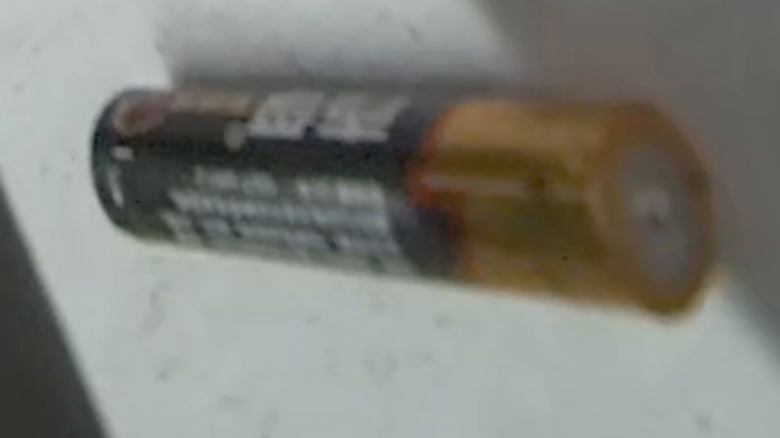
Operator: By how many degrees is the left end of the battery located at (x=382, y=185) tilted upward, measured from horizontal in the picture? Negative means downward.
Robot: 8
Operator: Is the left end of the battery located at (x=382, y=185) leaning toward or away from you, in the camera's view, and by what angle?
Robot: away by 39 deg
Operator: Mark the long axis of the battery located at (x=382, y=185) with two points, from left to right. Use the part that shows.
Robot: (x=91, y=145) and (x=714, y=229)
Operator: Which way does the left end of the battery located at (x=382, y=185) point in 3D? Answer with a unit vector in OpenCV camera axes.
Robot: x=-0.79, y=-0.04, z=0.61
